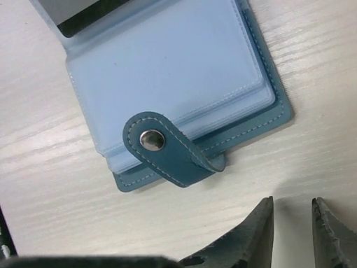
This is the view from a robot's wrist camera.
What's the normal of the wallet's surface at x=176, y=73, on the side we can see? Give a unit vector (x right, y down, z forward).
(-0.50, -0.06, -0.86)
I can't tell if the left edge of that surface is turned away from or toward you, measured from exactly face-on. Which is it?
Away.
